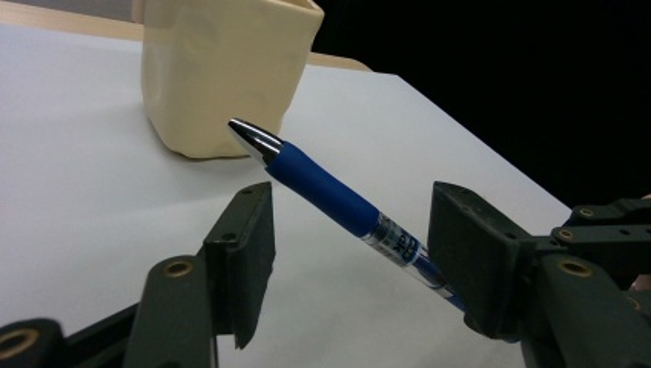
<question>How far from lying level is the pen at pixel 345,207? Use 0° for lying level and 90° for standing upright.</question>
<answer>18 deg.</answer>
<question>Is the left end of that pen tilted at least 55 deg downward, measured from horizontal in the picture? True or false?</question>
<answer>False.</answer>
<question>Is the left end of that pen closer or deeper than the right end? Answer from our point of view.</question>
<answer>Closer.</answer>
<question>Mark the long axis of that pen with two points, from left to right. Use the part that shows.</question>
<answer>231,120 and 468,301</answer>
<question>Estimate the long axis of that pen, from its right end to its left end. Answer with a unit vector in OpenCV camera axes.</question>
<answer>x=-0.75, y=-0.59, z=-0.30</answer>
